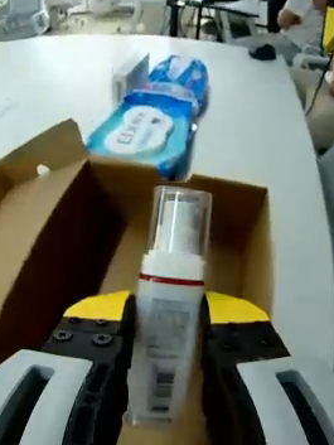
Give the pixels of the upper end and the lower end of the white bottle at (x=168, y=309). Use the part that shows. (x=180, y=187) and (x=155, y=427)
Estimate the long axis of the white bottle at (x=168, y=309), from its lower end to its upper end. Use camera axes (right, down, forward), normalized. [0.09, -0.99, 0.12]
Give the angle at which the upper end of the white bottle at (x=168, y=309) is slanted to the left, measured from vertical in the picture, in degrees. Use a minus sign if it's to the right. -6
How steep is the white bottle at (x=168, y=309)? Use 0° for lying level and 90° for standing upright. 27°.
